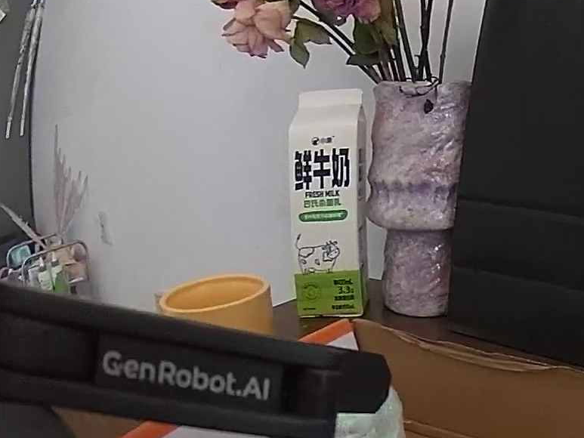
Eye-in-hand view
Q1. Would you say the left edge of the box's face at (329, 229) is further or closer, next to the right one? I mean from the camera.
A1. further

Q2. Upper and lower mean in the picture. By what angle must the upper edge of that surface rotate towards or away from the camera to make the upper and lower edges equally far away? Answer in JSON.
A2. {"turn": "away", "degrees": 10}

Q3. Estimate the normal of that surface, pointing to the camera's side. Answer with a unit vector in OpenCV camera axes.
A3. x=-0.25, y=0.15, z=-0.96

